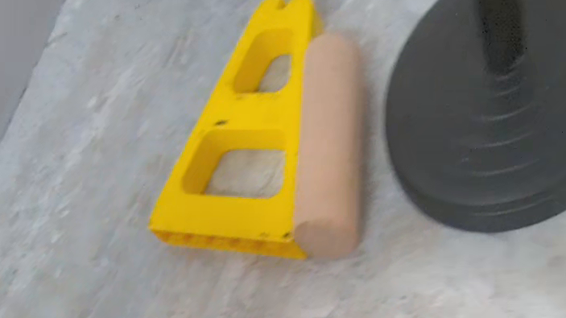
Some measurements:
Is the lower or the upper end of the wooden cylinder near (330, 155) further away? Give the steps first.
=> Ends: upper (336, 32); lower (325, 258)
Axis, lower to upper (right, down, forward): [0.09, -0.80, 0.59]
Result: upper
